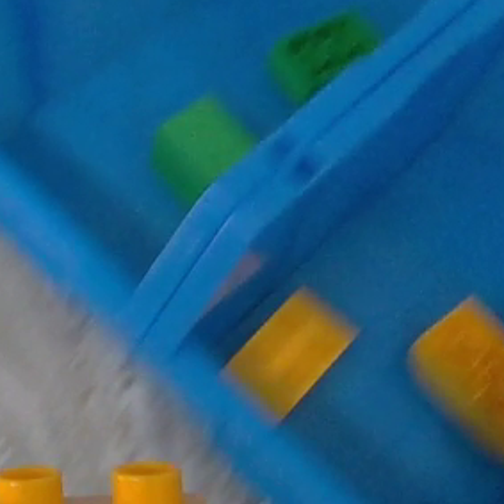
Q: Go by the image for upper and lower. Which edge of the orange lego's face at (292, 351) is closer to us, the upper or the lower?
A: the lower edge
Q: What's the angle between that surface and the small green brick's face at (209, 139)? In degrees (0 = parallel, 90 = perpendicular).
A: 1°
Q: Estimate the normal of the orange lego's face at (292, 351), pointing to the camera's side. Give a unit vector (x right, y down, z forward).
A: (0.18, -0.47, -0.86)
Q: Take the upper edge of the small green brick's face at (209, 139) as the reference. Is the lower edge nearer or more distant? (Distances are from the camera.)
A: nearer
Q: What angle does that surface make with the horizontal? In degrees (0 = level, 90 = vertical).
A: 1°
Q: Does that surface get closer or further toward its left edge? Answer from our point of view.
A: closer
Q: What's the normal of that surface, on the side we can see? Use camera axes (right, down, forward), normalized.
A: (0.17, -0.45, -0.87)
